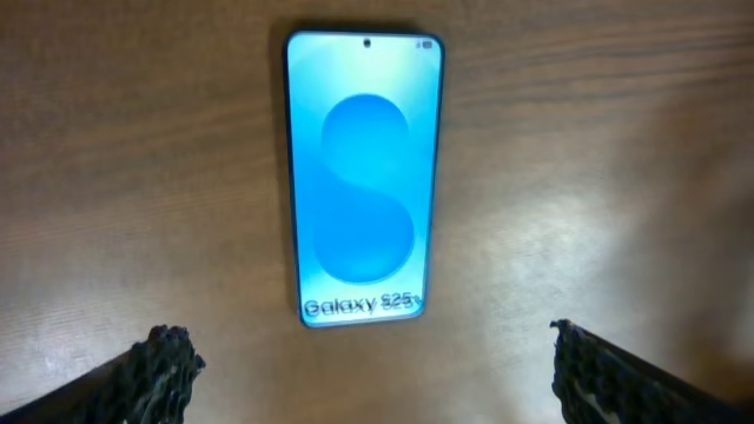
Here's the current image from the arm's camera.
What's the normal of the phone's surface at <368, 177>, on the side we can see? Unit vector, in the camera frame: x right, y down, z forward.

x=0.19, y=0.35, z=-0.92

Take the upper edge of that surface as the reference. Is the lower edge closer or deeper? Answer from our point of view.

deeper

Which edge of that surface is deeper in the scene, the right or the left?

right

